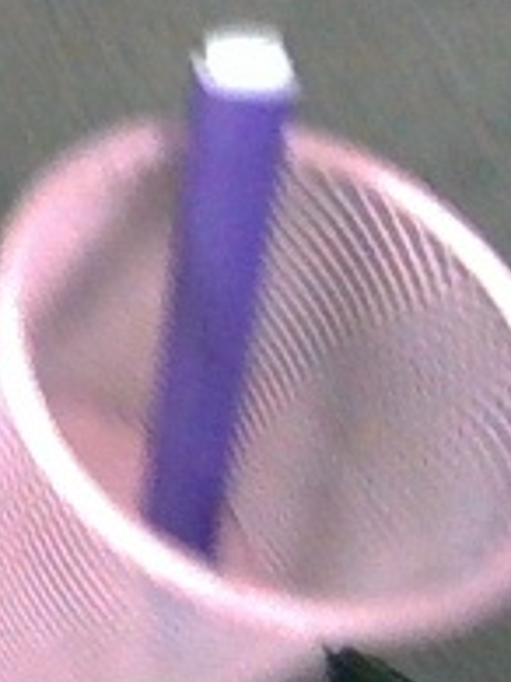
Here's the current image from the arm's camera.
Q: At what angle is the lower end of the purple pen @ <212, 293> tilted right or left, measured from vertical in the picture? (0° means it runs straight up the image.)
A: left by 8 degrees
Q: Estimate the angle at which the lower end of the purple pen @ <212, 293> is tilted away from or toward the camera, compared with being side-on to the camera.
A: away by 27 degrees
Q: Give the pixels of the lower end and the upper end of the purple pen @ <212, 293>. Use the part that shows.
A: <176, 550> and <249, 26>
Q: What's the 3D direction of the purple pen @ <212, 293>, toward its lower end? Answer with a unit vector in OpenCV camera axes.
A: [-0.12, 0.88, 0.46]
